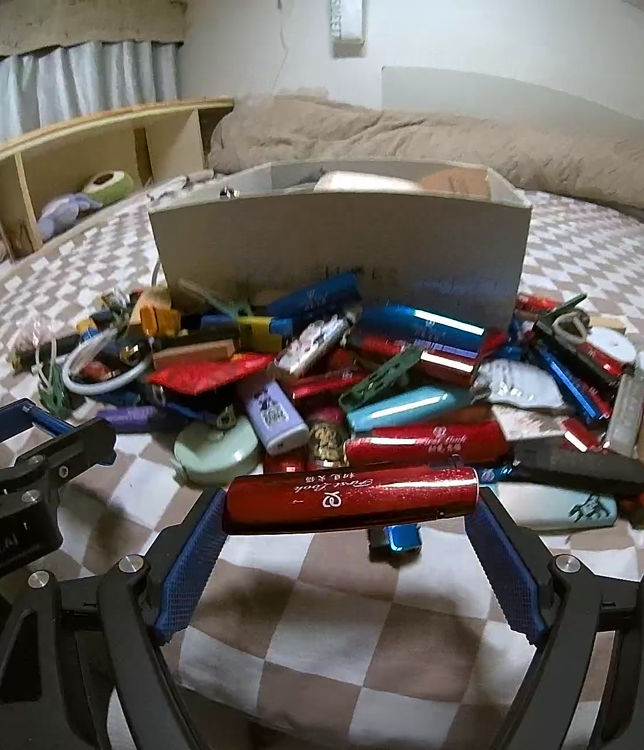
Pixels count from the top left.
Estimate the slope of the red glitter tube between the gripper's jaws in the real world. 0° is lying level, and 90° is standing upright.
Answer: 5°.
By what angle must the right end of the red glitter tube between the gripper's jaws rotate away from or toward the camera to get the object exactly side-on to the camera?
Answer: Turn it 7° away from the camera.
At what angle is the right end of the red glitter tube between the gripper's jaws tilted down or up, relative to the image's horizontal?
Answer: 5° up.
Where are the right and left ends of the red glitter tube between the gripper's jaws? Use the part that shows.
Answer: <478, 484> and <221, 507>
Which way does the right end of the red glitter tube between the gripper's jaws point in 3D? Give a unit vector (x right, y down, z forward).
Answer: x=0.98, y=-0.12, z=-0.14
